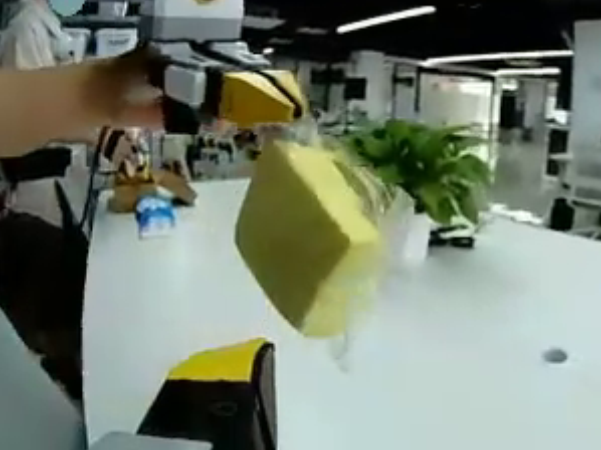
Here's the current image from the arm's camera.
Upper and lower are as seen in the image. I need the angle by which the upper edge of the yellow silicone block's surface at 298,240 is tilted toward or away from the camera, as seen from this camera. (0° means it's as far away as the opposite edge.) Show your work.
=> Normal (right, down, forward): (-0.75, -0.02, -0.66)
Result: 0°
